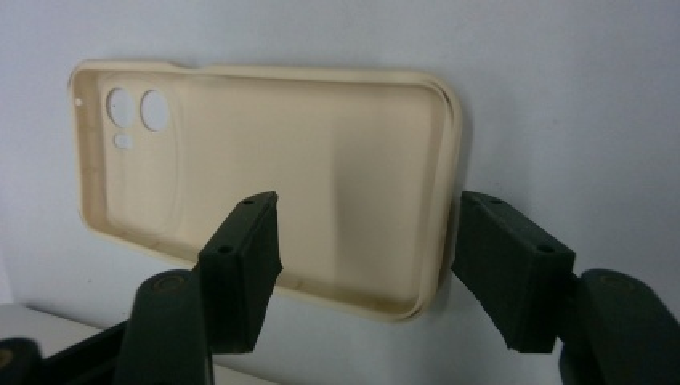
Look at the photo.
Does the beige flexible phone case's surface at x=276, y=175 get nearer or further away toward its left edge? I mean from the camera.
further away
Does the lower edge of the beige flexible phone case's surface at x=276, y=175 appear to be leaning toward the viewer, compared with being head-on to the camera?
no
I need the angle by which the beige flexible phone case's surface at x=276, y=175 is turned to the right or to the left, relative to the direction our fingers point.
left by 22°
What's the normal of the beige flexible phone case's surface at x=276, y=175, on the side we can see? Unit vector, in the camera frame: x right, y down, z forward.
(-0.38, 0.18, -0.91)
